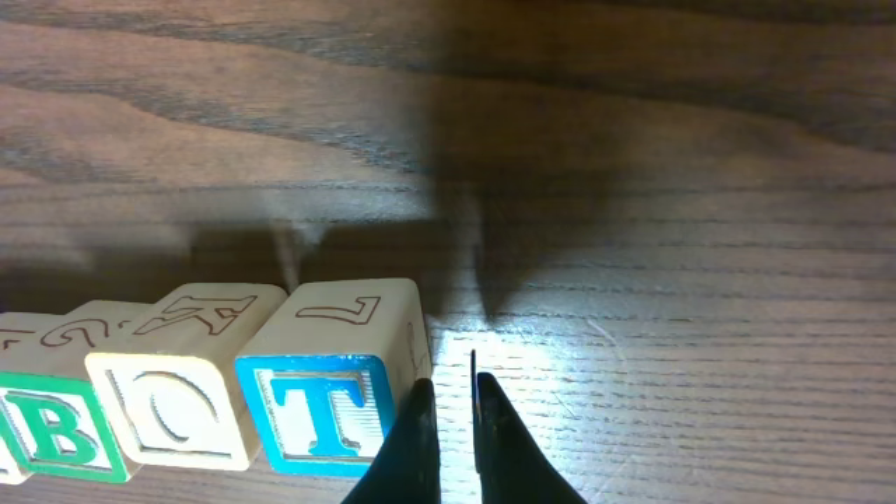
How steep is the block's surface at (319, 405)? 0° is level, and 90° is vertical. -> 1°
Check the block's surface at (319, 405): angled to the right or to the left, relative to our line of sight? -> Left
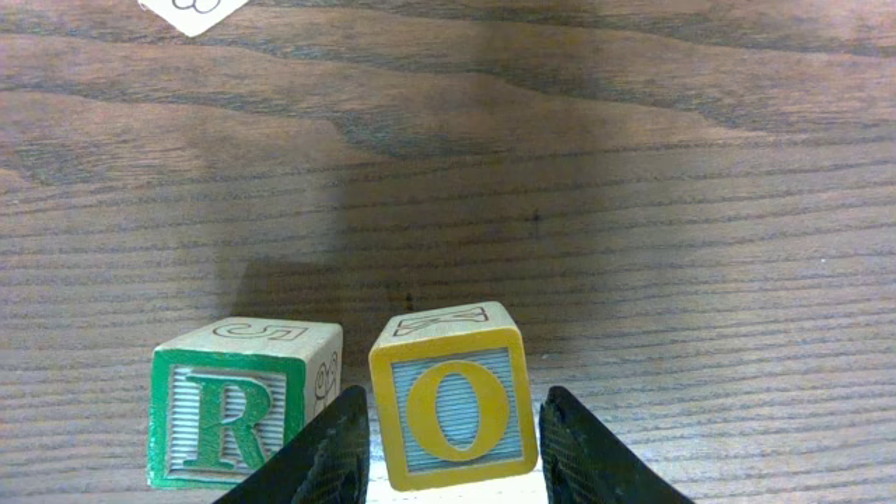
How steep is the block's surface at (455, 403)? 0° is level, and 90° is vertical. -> 2°
